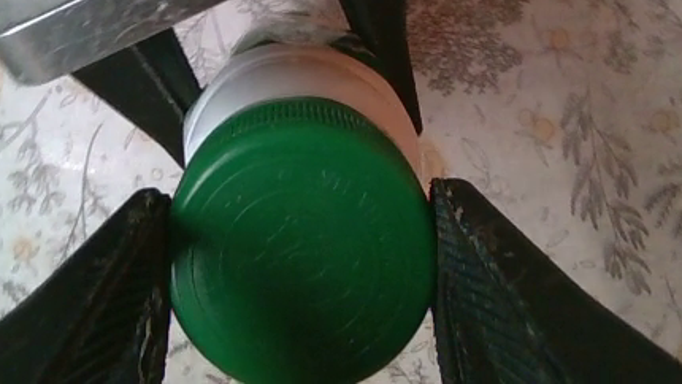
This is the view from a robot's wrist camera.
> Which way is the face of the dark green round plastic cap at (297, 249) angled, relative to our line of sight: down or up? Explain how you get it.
Normal (right, down, forward): (0.05, 0.37, -0.93)
Result: Down
